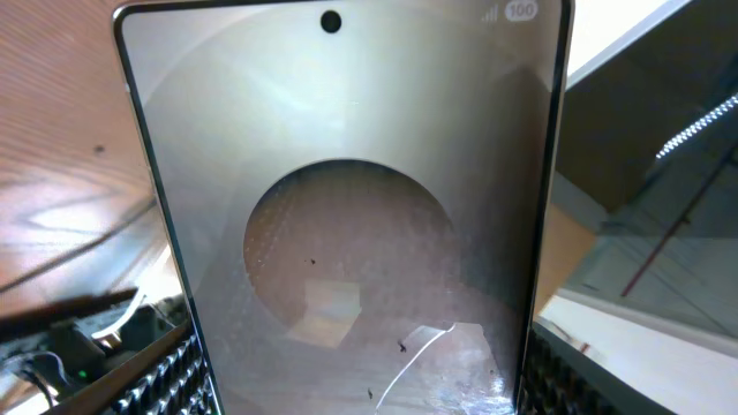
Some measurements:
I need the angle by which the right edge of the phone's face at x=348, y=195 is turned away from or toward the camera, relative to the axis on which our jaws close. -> 2° toward
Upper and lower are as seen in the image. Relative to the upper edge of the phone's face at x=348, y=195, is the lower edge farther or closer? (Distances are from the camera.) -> farther
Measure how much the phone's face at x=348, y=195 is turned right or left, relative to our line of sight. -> 6° left
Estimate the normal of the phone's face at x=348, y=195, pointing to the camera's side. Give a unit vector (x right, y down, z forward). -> x=-0.04, y=0.36, z=-0.93
